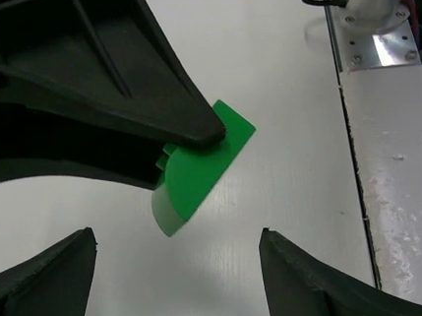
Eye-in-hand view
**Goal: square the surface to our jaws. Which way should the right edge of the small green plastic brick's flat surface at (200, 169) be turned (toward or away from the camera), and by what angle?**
Turn it toward the camera by 9°

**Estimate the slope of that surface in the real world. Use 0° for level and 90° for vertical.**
20°

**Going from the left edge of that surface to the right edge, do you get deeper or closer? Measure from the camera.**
Deeper

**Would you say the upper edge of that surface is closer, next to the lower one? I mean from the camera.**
No

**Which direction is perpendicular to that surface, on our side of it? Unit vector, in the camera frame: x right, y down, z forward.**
[0.20, -0.36, -0.91]

